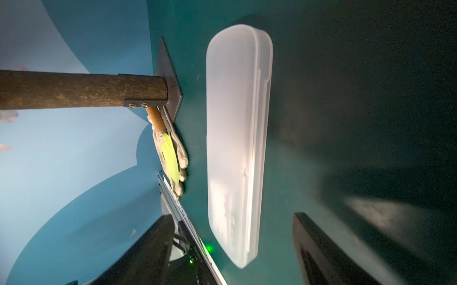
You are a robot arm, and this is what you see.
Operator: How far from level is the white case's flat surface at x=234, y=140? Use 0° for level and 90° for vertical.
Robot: 1°
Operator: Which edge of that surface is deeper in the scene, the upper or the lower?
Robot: the lower edge
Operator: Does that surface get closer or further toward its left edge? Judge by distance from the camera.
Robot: further
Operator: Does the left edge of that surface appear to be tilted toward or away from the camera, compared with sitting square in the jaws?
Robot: away from the camera
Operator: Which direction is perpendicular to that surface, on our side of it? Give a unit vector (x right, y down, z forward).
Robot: (-0.80, 0.15, -0.58)
